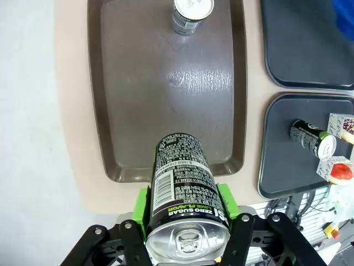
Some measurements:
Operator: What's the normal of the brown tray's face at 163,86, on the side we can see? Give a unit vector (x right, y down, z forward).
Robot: [0.05, 0.30, -0.95]
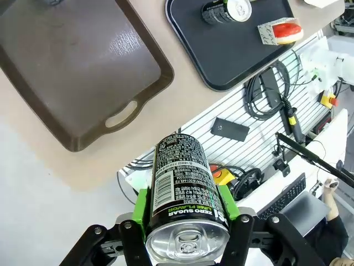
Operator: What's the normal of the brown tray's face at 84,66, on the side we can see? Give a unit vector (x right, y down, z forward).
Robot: [0.28, 0.40, -0.87]
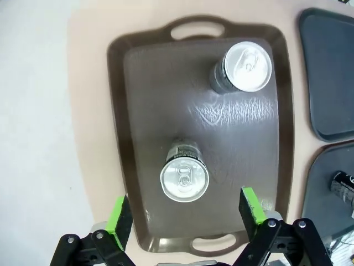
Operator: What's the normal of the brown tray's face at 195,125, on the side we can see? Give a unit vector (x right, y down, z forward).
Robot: [-0.03, 0.17, -0.99]
